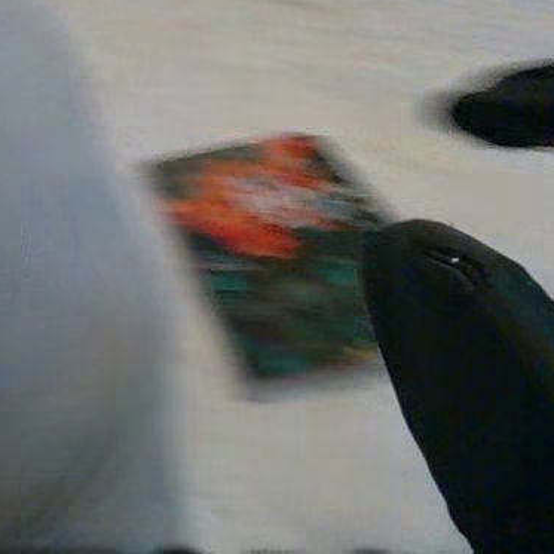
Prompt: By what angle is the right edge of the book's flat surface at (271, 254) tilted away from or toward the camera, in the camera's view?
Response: 12 degrees away

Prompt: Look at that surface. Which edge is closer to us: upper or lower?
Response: Lower

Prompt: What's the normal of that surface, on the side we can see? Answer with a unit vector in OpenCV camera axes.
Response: [0.15, -0.68, -0.72]

